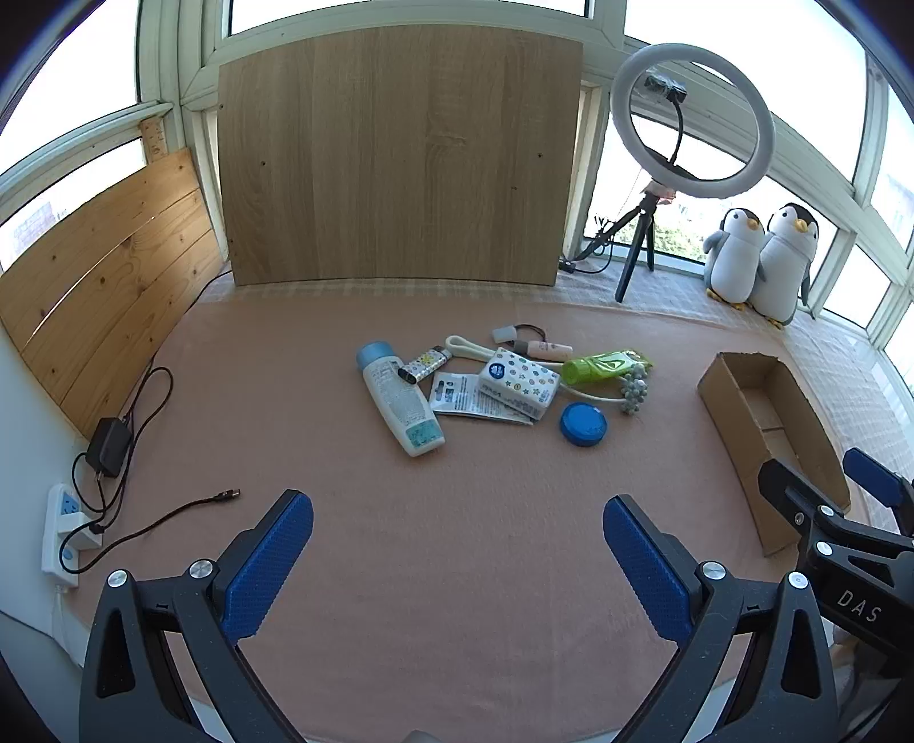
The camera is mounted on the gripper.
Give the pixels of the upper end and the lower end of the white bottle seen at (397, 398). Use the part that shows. (366, 344) and (429, 452)
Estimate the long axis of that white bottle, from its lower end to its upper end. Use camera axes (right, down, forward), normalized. x=-0.51, y=-0.68, z=0.53
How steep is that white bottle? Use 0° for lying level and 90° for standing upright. 4 degrees
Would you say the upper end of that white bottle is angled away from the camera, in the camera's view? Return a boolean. true
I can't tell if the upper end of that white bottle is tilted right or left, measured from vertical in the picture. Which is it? left
